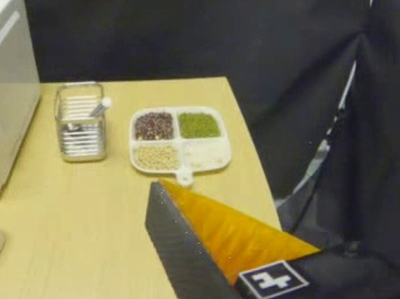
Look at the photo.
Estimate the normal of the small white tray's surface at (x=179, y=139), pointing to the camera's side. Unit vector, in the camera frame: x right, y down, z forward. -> x=0.09, y=-0.69, z=-0.72
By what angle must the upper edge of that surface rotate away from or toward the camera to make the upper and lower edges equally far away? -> Turn it toward the camera by 45 deg
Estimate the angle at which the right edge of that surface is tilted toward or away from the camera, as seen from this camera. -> Away from the camera by 4 deg
